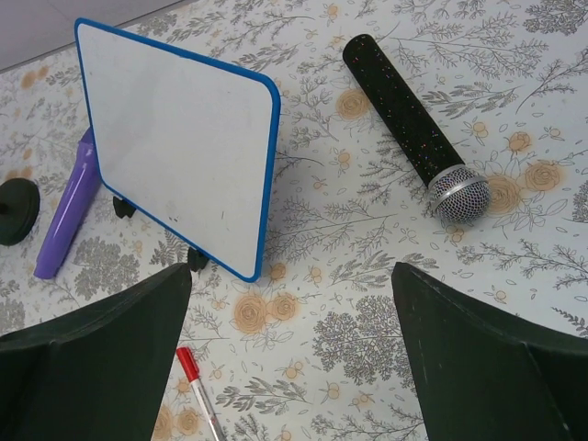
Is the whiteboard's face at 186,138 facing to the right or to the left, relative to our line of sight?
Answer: Left
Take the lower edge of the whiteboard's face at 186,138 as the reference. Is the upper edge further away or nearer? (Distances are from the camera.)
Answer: Nearer
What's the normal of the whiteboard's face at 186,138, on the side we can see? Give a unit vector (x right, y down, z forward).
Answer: [-0.59, 0.36, -0.72]
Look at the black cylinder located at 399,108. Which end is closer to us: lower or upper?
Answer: Lower
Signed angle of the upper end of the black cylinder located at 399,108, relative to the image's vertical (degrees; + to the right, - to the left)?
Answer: -34
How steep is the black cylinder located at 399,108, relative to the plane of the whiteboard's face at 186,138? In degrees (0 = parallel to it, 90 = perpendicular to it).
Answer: 21°
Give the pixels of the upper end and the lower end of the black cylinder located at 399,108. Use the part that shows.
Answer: 351,39 and 445,175
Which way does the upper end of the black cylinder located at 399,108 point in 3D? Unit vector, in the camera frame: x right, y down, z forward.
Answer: [-0.38, -0.84, 0.38]
